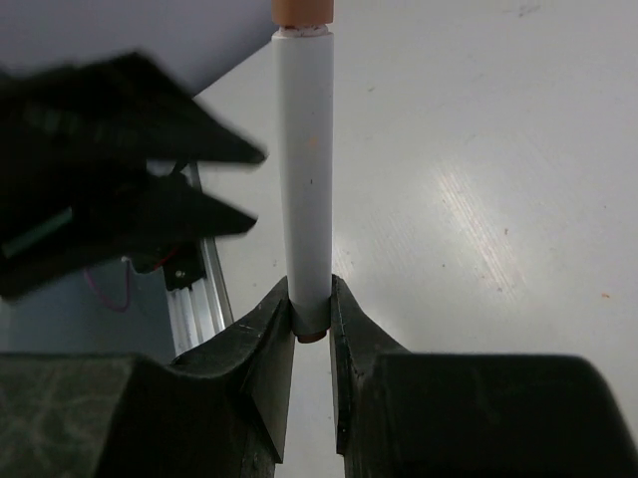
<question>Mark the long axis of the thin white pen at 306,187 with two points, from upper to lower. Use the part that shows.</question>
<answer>304,26 and 309,335</answer>
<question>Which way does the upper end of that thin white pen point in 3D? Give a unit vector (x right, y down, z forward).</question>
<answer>(0.00, -0.82, -0.57)</answer>
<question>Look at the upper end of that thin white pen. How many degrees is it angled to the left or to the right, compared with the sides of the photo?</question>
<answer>1° to the left</answer>
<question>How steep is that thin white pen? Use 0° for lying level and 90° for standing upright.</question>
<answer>47°</answer>
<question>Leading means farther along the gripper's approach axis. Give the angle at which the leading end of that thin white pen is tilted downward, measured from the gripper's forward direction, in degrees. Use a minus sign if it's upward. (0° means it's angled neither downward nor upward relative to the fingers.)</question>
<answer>-74</answer>
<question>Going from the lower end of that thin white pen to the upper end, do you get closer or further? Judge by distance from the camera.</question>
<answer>Closer</answer>
